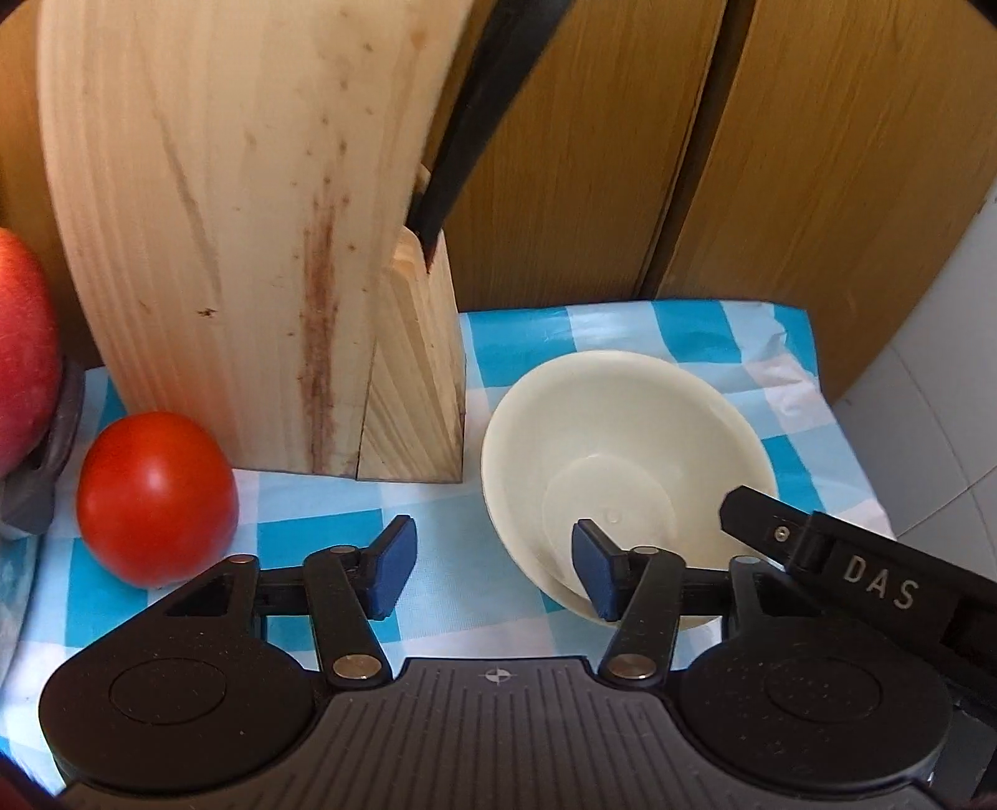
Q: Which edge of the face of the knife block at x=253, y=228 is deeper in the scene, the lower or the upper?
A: lower
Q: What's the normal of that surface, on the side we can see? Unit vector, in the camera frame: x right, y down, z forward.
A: [0.03, 0.79, -0.62]
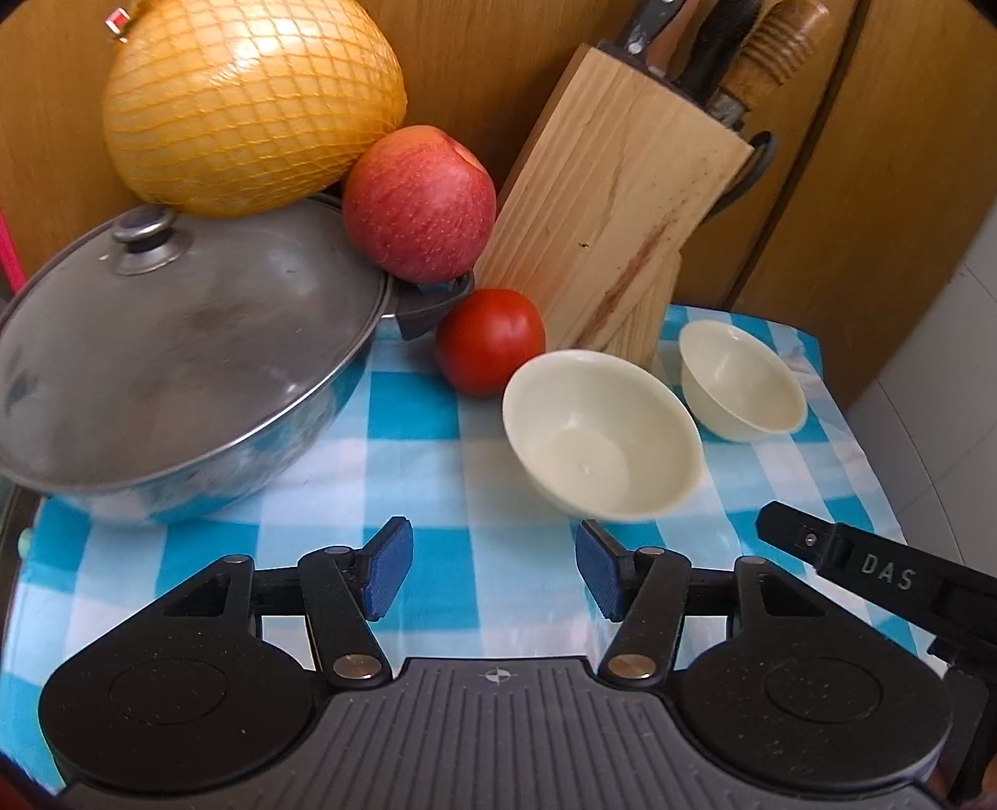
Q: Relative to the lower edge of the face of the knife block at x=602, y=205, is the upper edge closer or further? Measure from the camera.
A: closer
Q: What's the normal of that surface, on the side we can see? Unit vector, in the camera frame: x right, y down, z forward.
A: [-0.08, 0.72, -0.69]
